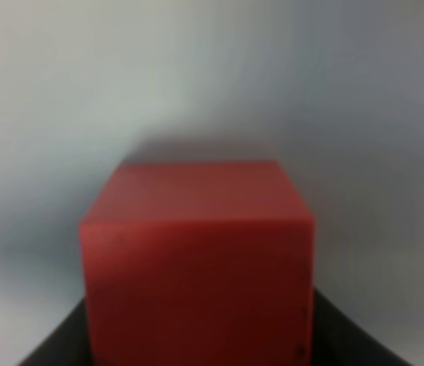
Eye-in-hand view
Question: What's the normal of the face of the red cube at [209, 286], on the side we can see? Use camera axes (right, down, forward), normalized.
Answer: [0.05, 0.32, -0.94]

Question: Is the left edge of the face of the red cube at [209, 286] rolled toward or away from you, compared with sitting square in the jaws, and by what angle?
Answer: Away from me by 3 degrees.

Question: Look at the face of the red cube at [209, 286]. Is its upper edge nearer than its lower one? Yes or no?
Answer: Yes.

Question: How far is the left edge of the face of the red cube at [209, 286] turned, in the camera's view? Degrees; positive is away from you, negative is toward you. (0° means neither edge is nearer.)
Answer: -3

